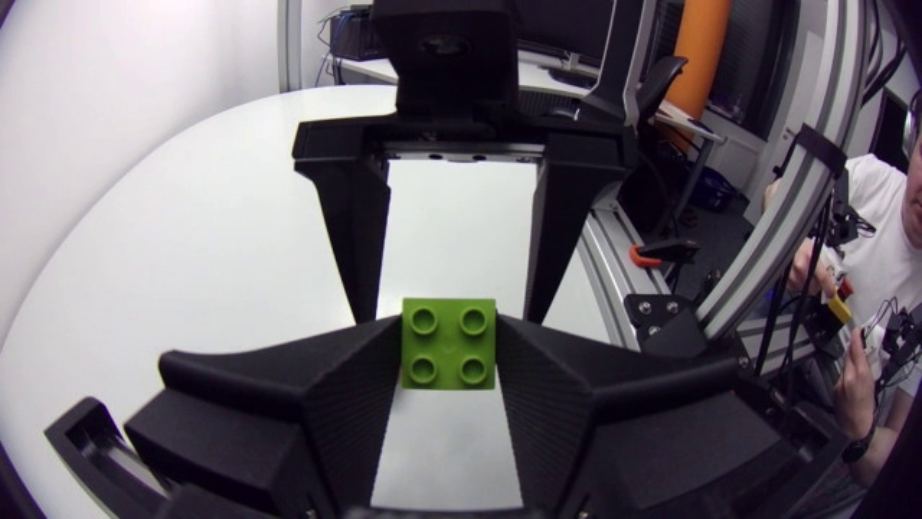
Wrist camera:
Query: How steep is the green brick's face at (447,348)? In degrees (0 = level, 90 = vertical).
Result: 36°
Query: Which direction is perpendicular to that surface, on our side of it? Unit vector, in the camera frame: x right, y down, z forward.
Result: x=0.01, y=-0.19, z=-0.98
